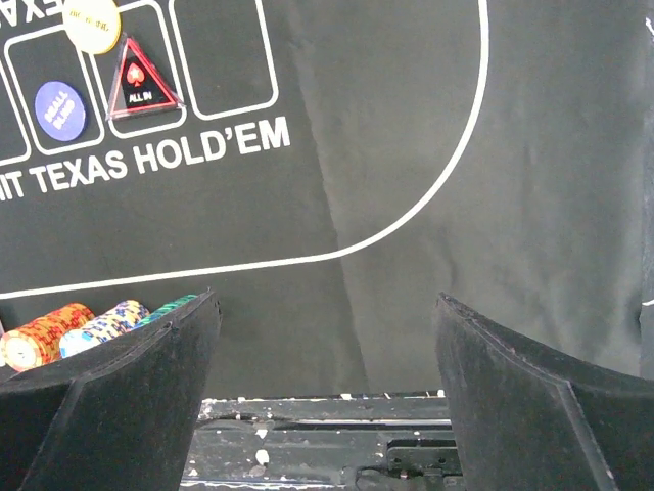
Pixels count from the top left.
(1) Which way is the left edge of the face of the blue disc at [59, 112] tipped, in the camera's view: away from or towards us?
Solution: away
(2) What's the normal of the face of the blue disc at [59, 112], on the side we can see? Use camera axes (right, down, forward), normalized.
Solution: [-0.19, 0.27, -0.94]
